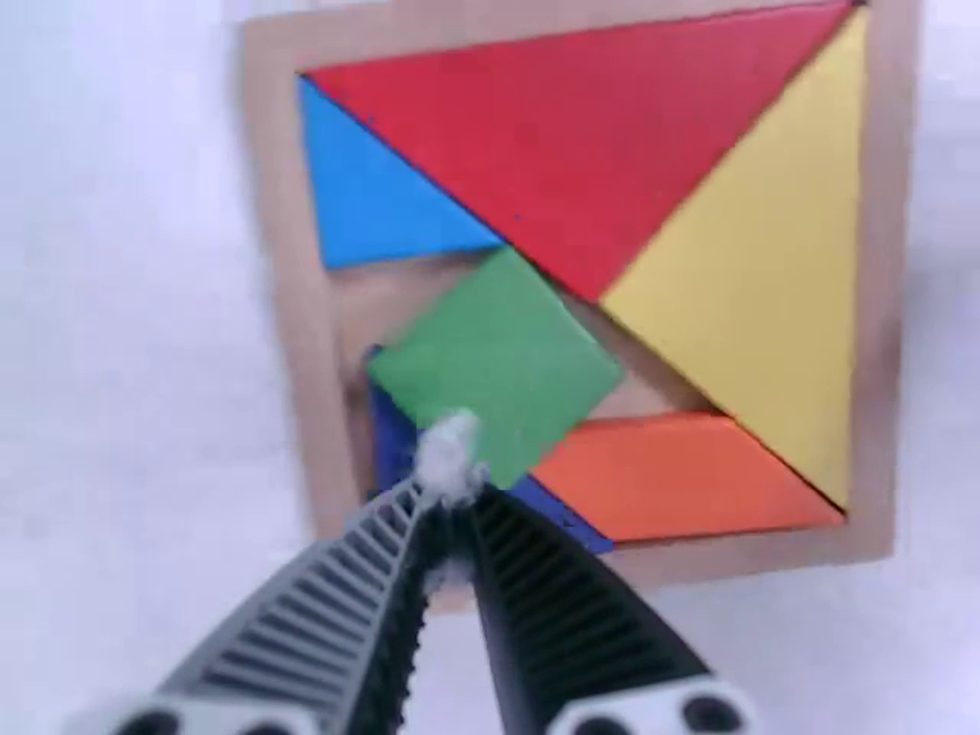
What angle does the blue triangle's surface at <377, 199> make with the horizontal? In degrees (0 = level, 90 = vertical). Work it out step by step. Normal (right, down, forward): x=-0.05, y=0.24, z=-0.97
Up: x=-0.06, y=0.22, z=-0.97
Result: 1 deg.
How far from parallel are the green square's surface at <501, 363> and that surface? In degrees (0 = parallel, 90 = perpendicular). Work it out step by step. Normal (right, down, forward): x=-0.03, y=0.21, z=-0.98
Other normal: x=-0.05, y=0.24, z=-0.97
Result: 2 deg.
